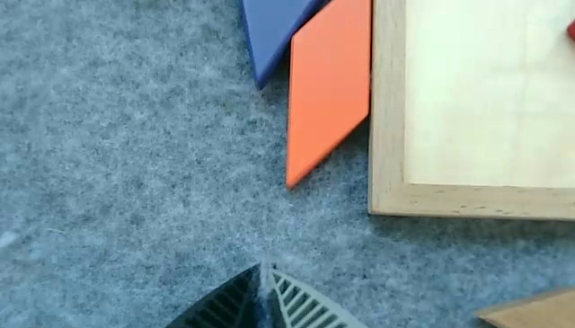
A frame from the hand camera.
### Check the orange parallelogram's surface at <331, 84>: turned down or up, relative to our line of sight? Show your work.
Normal (right, down, forward): x=-0.03, y=-0.18, z=-0.98
Result: Up

